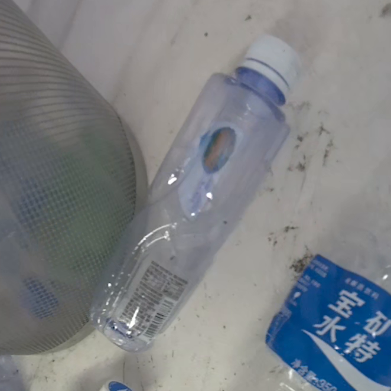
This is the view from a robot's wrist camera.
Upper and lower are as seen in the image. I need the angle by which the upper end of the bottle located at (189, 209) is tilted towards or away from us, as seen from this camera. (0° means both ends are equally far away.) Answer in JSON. {"direction": "away", "degrees": 4}
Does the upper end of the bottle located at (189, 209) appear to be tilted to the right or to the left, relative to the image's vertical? right
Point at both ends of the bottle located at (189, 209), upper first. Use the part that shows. (284, 42) and (113, 342)
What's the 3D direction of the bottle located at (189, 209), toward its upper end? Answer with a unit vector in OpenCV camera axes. [0.52, -0.85, 0.10]
